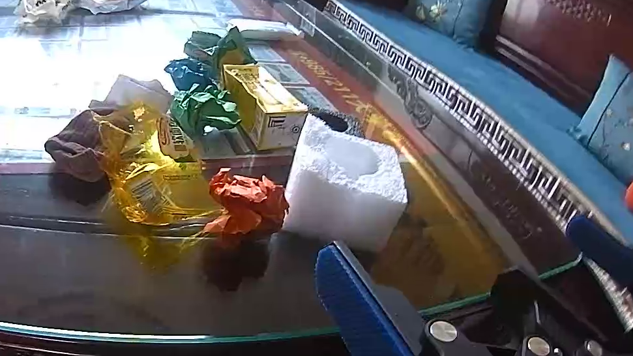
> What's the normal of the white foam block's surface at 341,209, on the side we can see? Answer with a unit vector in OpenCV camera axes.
[-0.01, 0.50, -0.87]
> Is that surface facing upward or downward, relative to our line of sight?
downward
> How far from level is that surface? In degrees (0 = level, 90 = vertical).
86 deg
